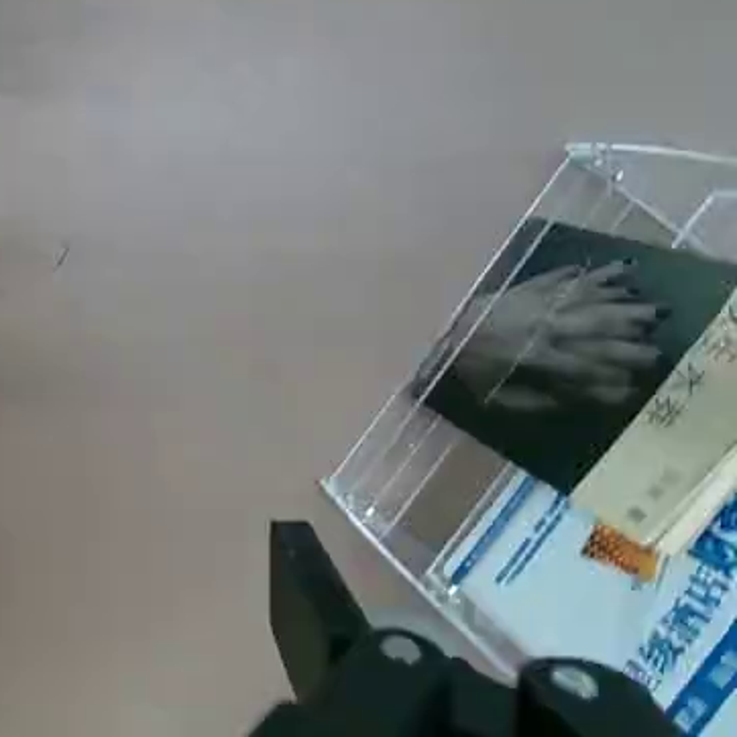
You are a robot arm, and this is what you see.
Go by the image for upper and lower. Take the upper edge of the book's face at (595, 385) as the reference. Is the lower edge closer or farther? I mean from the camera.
Closer
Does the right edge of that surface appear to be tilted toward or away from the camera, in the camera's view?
Toward the camera
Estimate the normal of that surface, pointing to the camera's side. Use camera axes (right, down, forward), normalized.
x=-0.64, y=-0.47, z=-0.61
